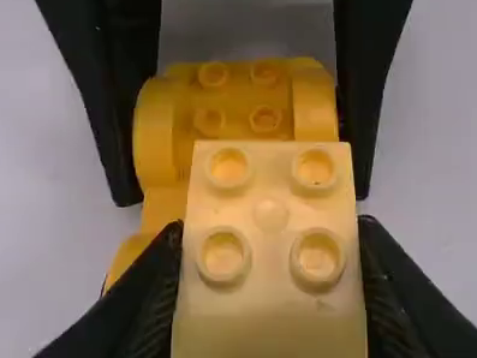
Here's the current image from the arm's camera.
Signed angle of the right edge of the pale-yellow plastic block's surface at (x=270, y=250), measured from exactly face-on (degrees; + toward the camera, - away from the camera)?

1

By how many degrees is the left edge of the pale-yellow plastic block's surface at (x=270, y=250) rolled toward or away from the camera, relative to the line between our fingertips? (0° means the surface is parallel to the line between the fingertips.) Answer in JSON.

{"direction": "away", "degrees": 1}

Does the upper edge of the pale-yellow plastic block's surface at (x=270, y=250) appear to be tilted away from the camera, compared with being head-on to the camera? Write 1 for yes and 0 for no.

1

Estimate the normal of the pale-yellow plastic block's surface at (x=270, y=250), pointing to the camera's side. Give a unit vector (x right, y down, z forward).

(-0.08, -0.37, -0.93)

